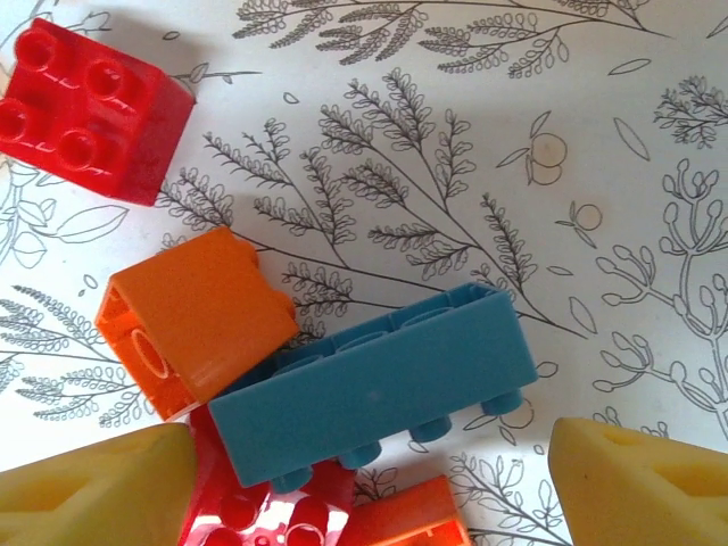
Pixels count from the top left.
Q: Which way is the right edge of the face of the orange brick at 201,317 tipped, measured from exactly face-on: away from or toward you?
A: Away
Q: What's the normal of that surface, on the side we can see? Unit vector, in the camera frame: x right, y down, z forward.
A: [0.60, -0.32, -0.73]
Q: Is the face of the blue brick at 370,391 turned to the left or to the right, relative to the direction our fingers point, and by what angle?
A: Left by 1 degree
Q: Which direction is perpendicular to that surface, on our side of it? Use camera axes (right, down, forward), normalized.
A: [-0.03, 0.03, -1.00]
